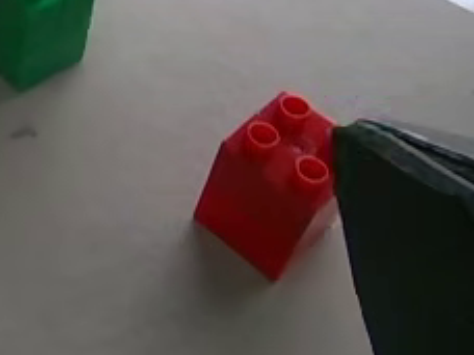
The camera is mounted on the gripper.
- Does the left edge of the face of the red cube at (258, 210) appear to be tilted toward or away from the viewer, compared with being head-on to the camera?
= Away.
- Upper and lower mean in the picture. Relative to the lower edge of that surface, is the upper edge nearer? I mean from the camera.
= Yes.
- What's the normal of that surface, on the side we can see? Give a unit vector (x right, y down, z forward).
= x=-0.51, y=0.49, z=-0.71
